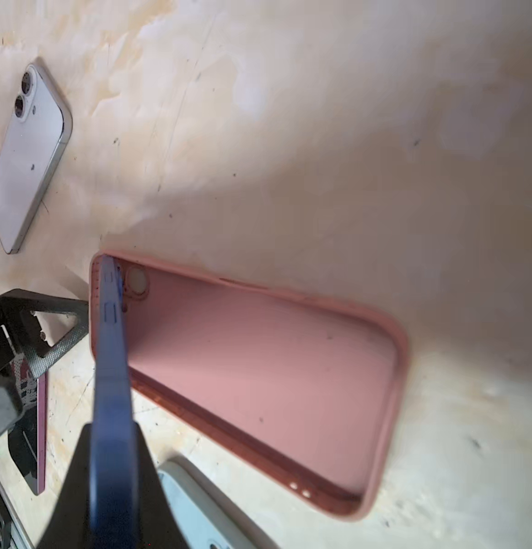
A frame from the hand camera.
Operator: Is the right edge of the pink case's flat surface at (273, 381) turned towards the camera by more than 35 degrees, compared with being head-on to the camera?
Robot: Nope.
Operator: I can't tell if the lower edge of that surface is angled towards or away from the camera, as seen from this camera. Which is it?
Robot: Away.
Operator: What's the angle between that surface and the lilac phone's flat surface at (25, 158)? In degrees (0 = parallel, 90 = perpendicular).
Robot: 1 degree.
